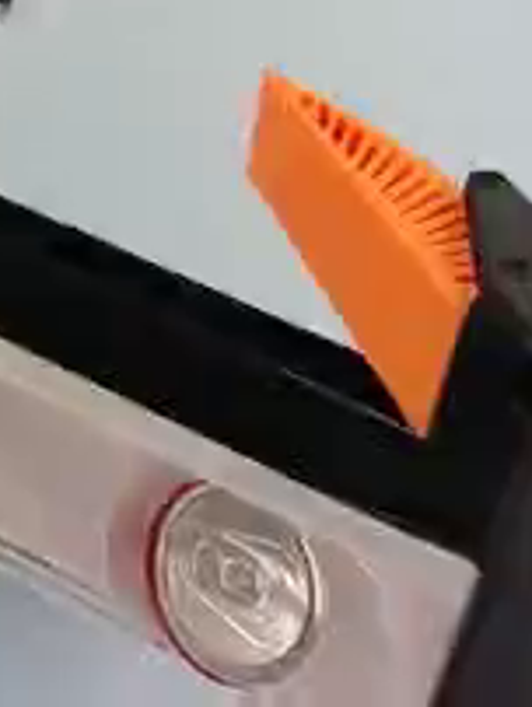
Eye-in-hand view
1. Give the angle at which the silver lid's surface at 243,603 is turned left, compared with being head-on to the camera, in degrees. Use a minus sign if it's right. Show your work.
Normal (right, down, forward): x=0.17, y=0.01, z=-0.99
Result: -7
